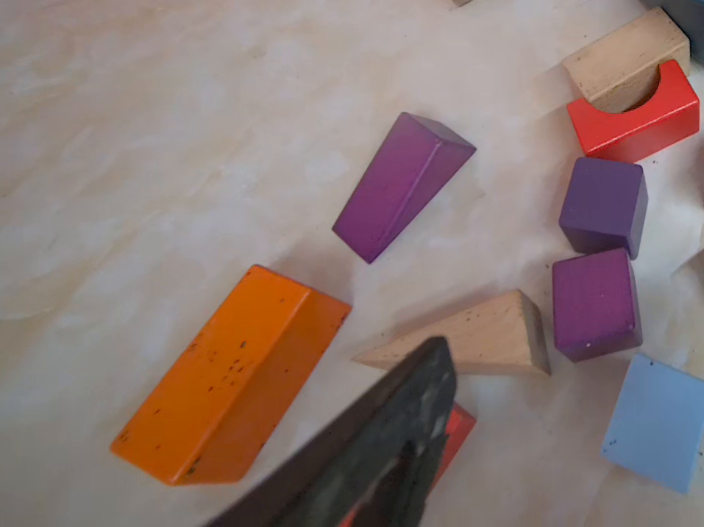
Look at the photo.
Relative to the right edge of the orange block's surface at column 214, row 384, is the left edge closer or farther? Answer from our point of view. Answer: Farther
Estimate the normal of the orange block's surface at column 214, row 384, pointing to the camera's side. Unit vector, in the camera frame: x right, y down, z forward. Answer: [-0.49, -0.33, -0.81]
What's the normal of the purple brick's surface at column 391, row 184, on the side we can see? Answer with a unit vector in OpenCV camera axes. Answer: [-0.69, -0.04, -0.72]
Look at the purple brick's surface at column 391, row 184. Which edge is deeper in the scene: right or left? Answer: Left
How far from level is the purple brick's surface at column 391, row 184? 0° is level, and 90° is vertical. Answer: 21°
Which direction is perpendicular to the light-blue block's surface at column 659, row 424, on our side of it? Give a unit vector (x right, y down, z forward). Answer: [-0.52, -0.33, -0.79]
